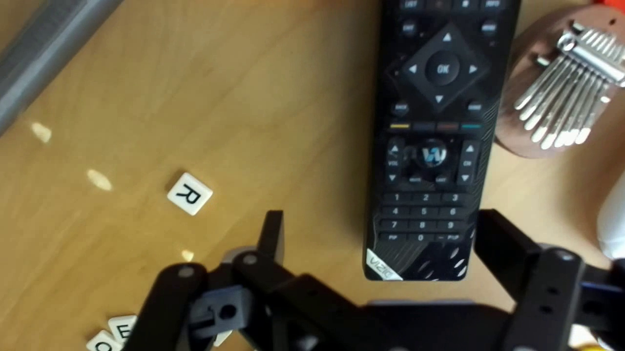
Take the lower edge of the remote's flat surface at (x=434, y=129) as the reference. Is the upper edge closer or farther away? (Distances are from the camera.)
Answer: Closer
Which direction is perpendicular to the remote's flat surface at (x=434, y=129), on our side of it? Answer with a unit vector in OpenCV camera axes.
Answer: [-0.05, 0.36, -0.93]
